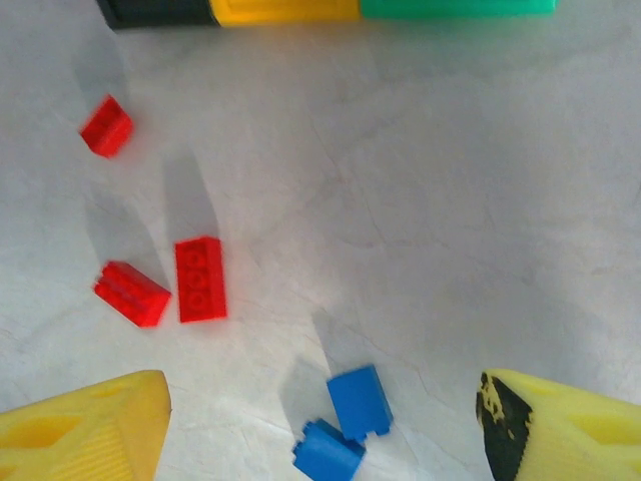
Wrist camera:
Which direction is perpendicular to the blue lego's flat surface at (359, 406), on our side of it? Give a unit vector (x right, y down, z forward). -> [-0.30, -0.14, -0.94]
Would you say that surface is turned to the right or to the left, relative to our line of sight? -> Left
